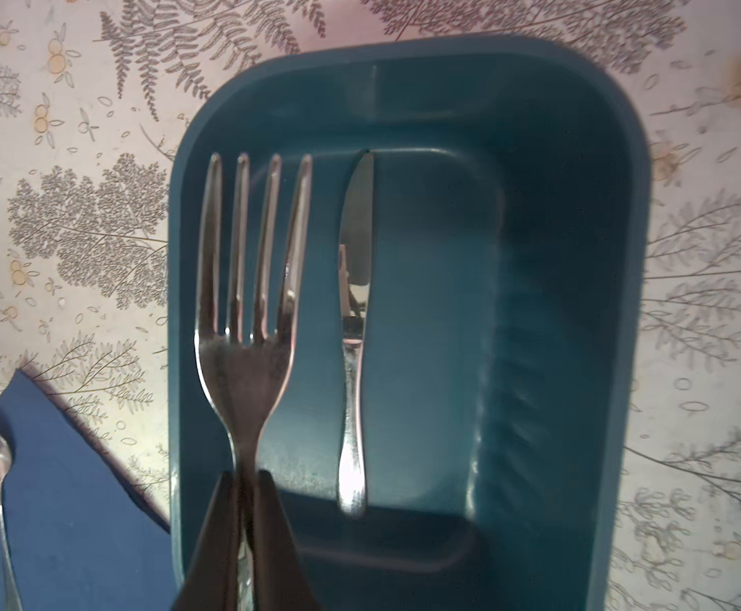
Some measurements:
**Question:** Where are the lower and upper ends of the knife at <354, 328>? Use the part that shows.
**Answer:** <352, 517> and <355, 152>

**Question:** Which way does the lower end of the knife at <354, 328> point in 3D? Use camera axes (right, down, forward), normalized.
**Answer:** x=-0.02, y=0.99, z=0.12

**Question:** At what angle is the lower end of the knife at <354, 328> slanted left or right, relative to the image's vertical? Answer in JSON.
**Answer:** {"direction": "left", "degrees": 1}

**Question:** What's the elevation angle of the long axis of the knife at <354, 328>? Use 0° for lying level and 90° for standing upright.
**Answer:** 1 degree.

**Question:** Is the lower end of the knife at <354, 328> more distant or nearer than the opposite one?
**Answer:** More distant.

